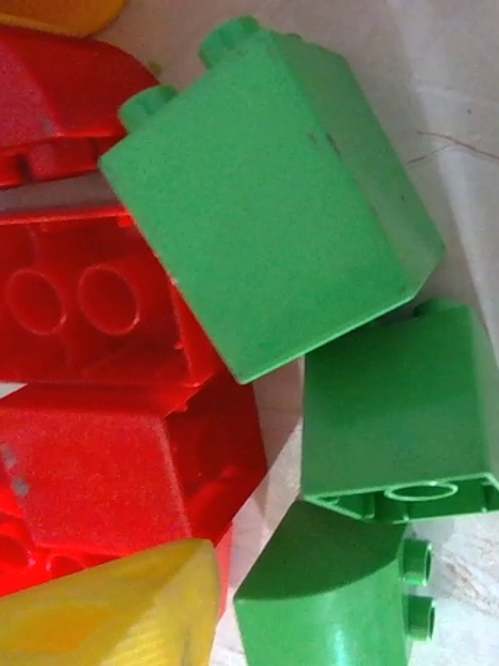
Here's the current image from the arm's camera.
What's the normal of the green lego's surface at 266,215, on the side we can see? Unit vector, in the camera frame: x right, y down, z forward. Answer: x=-0.42, y=0.33, z=-0.85
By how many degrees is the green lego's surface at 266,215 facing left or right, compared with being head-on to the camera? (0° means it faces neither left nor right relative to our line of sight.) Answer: left by 24 degrees
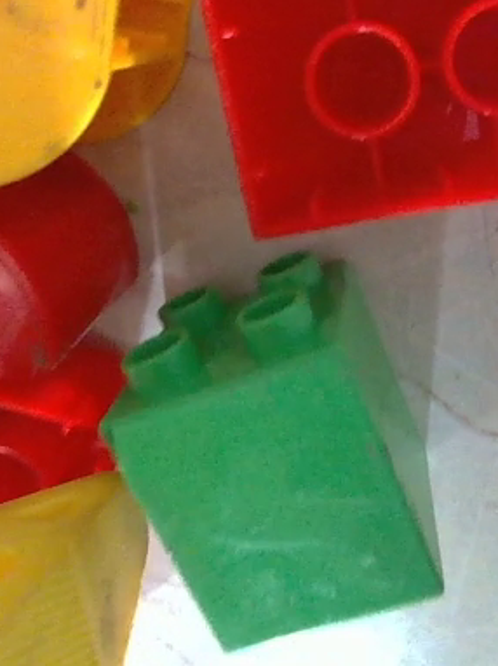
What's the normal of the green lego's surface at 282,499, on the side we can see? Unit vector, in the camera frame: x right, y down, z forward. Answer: x=-0.14, y=0.41, z=-0.90
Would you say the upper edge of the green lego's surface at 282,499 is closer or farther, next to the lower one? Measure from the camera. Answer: closer
